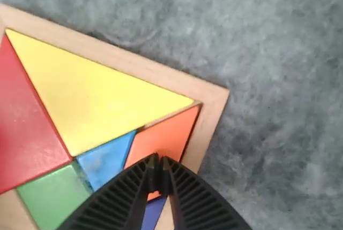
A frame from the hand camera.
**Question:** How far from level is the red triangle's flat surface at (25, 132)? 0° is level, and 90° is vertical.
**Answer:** 0°

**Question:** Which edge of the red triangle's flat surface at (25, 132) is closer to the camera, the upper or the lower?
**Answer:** The upper edge

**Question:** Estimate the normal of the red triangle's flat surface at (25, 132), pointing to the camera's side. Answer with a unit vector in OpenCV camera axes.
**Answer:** (-0.06, 0.11, -0.99)

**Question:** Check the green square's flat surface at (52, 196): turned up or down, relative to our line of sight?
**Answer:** Down

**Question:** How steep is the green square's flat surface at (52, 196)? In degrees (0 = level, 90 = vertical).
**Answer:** 2°

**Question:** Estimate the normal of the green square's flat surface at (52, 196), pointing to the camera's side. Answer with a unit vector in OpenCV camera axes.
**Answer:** (-0.05, 0.13, -0.99)

